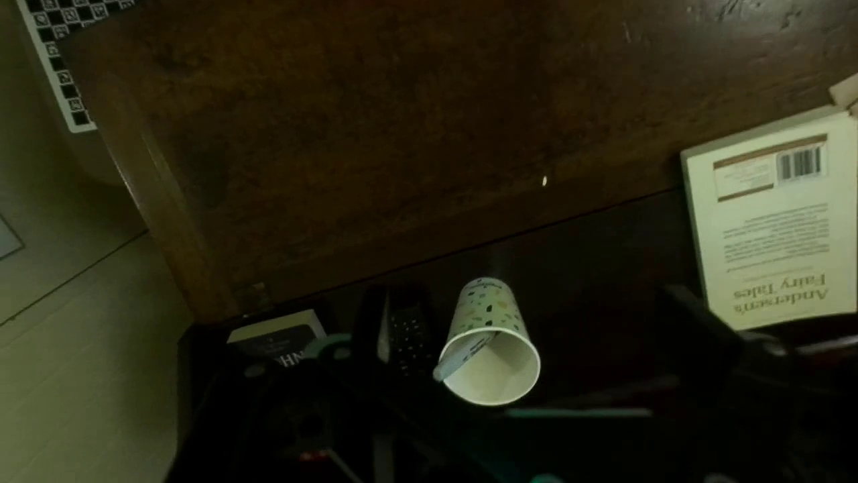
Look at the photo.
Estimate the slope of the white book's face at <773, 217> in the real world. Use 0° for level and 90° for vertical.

2°

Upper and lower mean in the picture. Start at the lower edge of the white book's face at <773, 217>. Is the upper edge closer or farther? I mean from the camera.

Closer

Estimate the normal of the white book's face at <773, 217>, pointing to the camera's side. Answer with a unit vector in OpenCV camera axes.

(-0.11, 0.43, -0.89)

